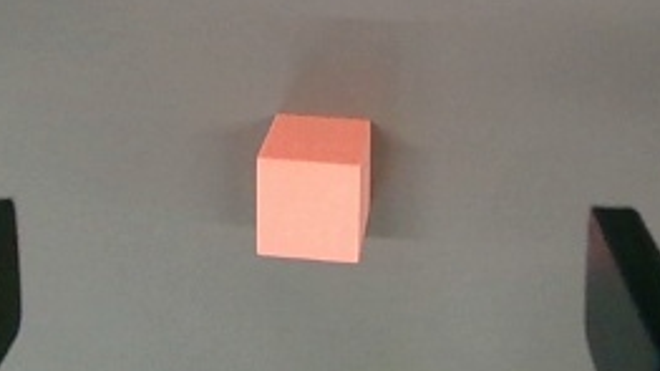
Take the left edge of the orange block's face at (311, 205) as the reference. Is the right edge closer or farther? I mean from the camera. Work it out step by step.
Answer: Normal (right, down, forward): [-0.12, 0.47, -0.87]
Result: closer
